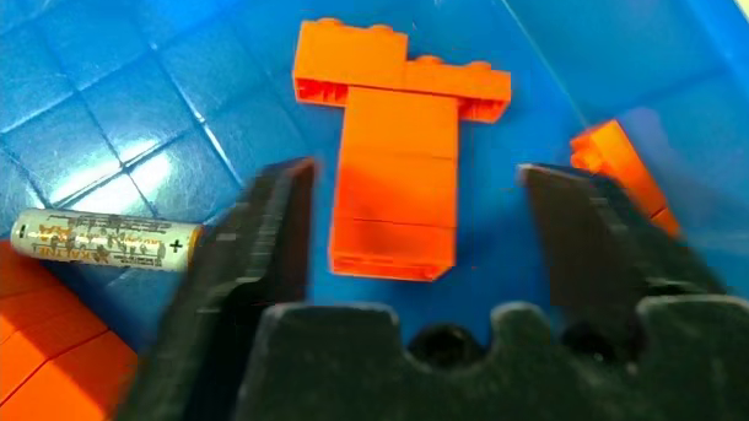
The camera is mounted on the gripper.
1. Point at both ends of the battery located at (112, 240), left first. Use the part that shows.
(12, 228) and (198, 251)
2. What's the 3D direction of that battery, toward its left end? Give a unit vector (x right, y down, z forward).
[-0.99, -0.13, -0.11]
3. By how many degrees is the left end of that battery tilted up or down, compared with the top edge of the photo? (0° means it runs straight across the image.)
Up by 7°
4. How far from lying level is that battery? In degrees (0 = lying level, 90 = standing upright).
2°
